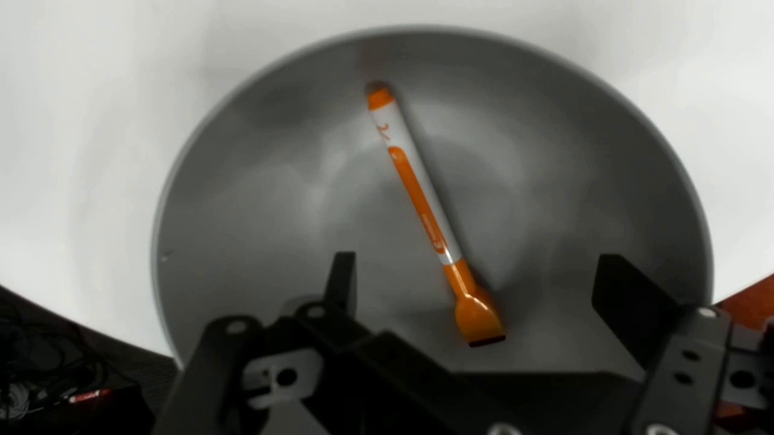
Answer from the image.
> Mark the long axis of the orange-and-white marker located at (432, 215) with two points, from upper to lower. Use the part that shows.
(375, 89) and (489, 344)
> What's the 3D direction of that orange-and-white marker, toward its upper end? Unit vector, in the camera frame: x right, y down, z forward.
(-0.42, -0.86, -0.28)
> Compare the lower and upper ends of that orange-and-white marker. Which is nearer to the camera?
the upper end
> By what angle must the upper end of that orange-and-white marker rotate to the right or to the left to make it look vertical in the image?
turn it 24° to the right
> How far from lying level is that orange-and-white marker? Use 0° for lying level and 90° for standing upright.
0°
